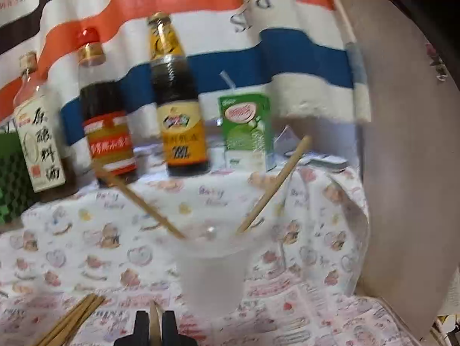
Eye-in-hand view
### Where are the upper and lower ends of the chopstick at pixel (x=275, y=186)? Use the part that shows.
(x=309, y=136) and (x=238, y=234)

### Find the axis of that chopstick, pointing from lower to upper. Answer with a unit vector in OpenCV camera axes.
x=0.56, y=-0.82, z=-0.14

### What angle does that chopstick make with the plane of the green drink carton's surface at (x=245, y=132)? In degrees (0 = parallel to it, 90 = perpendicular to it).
15°.

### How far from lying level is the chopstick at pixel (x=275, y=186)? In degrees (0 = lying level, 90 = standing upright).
52°.

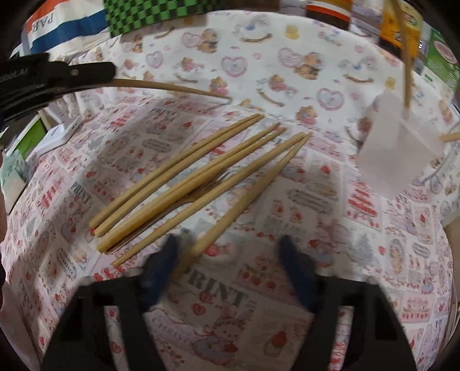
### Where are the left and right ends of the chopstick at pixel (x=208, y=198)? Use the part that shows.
(x=113, y=264) and (x=304, y=133)

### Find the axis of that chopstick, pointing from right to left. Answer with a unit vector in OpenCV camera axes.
x=-0.76, y=0.52, z=-0.39

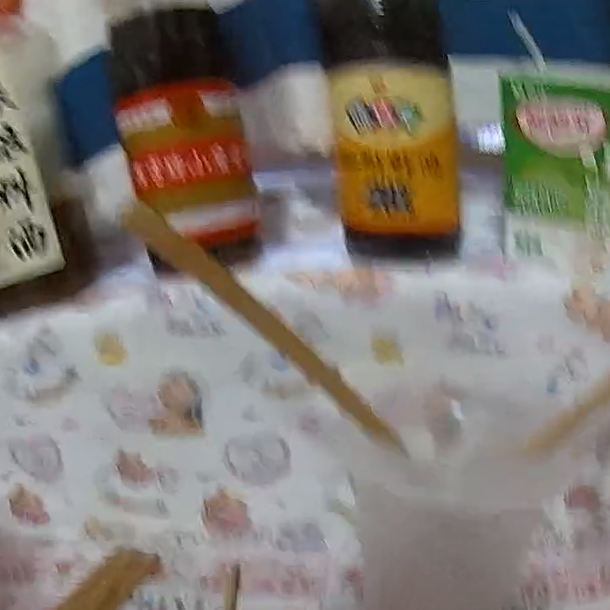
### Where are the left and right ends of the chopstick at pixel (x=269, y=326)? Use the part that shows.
(x=125, y=209) and (x=403, y=457)

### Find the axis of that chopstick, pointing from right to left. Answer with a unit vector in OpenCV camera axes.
x=-0.61, y=-0.64, z=-0.47

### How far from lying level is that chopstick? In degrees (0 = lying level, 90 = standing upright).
52°.

